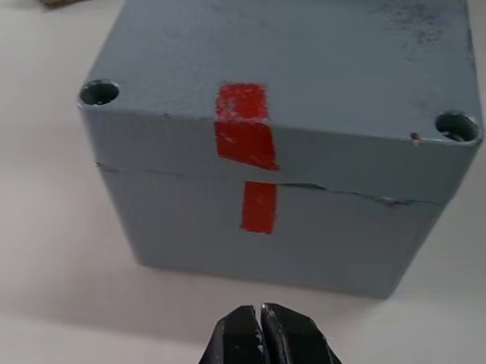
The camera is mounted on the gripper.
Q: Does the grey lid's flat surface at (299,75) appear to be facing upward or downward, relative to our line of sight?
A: Up.
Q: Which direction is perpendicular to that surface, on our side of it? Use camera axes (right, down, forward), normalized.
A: (0.01, -0.66, -0.75)
